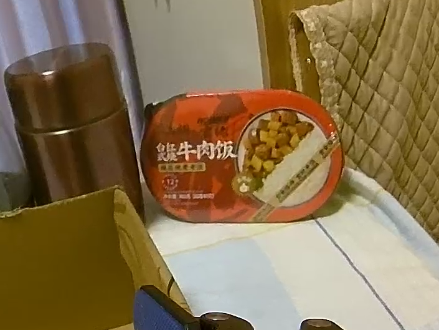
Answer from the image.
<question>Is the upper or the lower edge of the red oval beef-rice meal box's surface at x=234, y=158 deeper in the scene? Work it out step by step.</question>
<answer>Normal (right, down, forward): x=-0.10, y=0.21, z=-0.97
Result: The lower edge.</answer>
